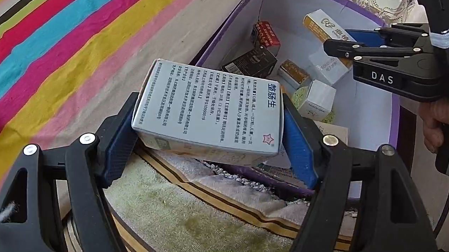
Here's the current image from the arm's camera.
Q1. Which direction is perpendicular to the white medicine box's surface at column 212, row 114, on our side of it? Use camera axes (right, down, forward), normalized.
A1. [0.17, -0.30, -0.94]

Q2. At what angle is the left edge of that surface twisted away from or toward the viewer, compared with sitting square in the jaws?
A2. 5° toward

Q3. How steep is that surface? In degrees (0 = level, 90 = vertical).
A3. 5°

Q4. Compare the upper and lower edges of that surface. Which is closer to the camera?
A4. lower

